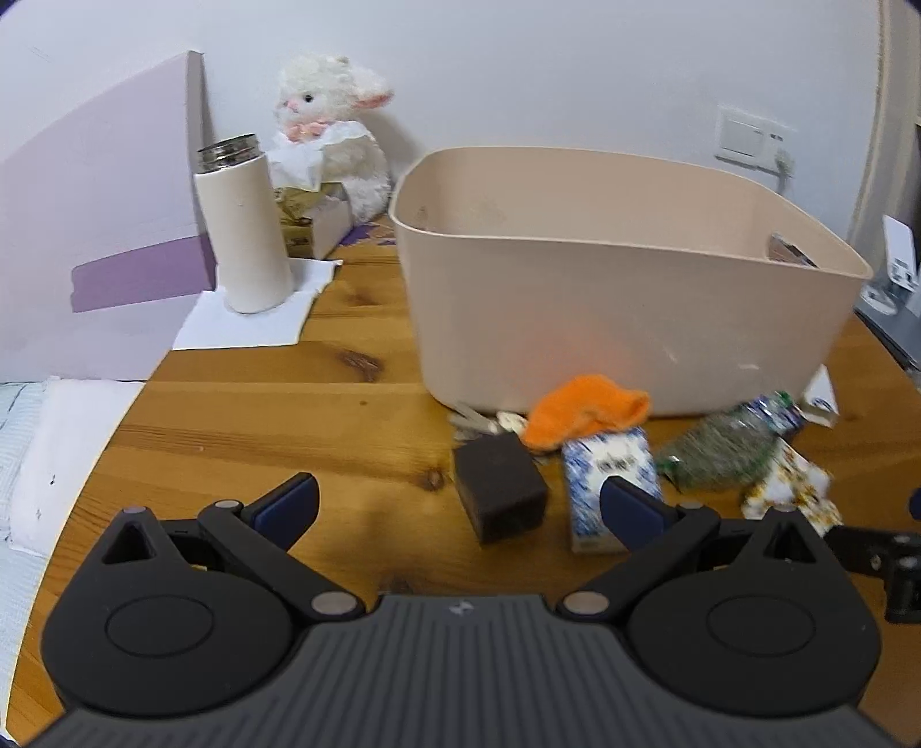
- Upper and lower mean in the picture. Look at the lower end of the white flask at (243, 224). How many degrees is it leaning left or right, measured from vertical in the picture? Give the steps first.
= Ends: lower (268, 308); upper (222, 140)
Result: Right by 15 deg
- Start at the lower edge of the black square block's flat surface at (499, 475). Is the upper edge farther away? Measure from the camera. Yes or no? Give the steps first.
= Normal (right, down, forward): (-0.07, -0.75, -0.66)
Result: Yes
